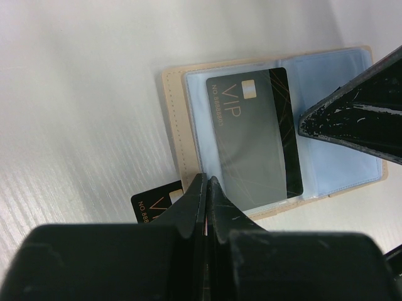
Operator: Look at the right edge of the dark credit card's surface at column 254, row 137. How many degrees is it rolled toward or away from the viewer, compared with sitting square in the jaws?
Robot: away by 13°
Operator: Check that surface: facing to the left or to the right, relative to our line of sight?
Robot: right
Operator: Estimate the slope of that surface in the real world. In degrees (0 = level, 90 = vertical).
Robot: 3°
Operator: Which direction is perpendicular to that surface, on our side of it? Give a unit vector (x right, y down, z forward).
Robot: x=0.19, y=0.06, z=-0.98
